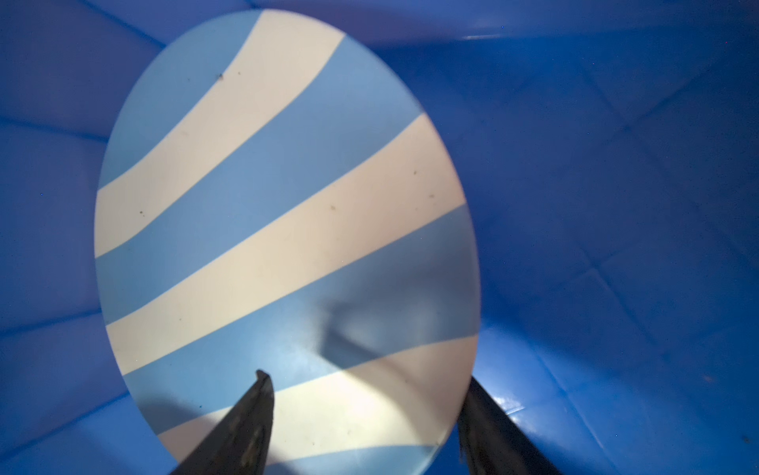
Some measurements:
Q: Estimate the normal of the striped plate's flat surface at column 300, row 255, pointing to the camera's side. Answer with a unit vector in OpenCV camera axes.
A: x=-0.32, y=0.11, z=-0.94
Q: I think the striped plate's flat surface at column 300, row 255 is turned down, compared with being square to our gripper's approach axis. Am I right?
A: No
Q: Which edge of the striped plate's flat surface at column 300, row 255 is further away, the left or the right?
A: The left edge
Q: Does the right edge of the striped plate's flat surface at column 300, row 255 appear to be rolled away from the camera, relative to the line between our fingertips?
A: No
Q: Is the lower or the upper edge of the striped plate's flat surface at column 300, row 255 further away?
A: The lower edge
